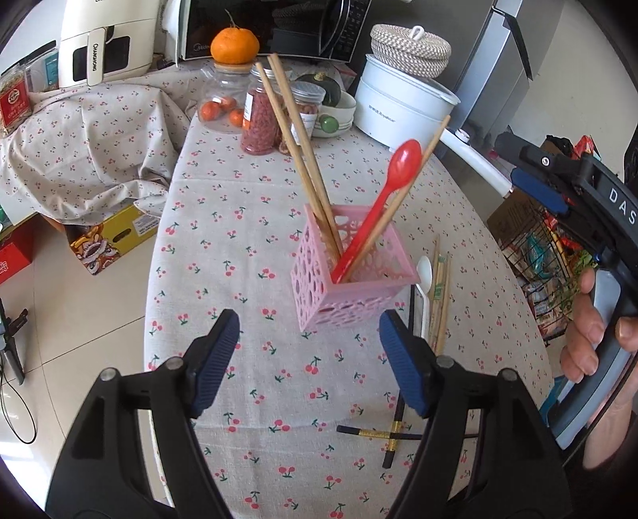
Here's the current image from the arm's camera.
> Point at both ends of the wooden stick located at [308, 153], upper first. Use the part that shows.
[271, 54] and [341, 255]
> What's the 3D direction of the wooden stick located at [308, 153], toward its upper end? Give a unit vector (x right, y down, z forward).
[-0.28, -0.71, -0.64]
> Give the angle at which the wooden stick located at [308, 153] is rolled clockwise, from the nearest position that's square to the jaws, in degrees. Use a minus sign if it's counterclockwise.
-20
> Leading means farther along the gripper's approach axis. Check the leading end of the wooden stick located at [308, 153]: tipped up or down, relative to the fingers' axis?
Down.
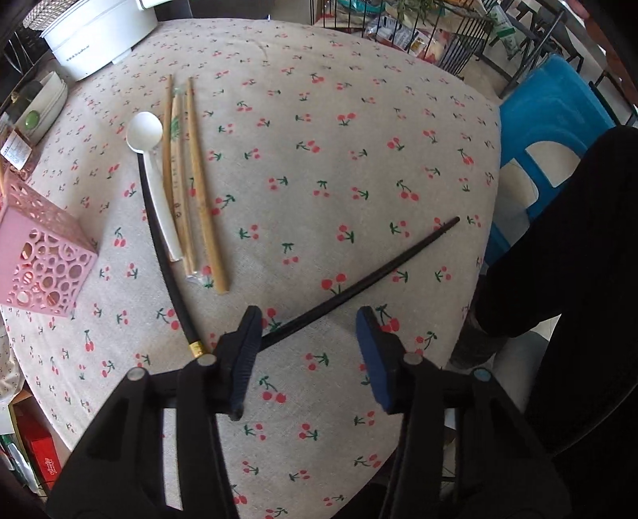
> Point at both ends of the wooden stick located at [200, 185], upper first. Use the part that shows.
[190, 77] and [223, 293]
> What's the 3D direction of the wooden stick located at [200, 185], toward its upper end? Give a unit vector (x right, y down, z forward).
[-0.36, -0.91, 0.23]
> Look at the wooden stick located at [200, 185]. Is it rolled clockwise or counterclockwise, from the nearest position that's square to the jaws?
Counterclockwise.
